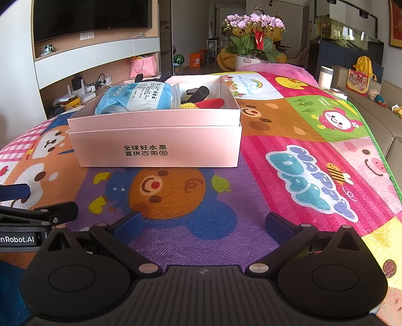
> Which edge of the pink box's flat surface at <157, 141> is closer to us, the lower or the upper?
Upper
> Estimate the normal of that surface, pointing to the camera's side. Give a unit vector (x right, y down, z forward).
x=-0.01, y=0.56, z=-0.83
